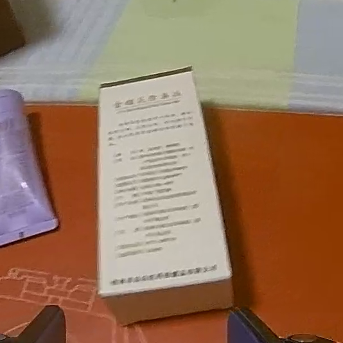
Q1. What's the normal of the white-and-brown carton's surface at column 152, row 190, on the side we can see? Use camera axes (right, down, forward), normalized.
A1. [-0.16, -0.61, -0.77]

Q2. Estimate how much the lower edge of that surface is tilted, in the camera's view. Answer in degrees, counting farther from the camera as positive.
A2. -36

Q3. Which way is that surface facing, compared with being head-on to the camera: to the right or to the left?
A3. left

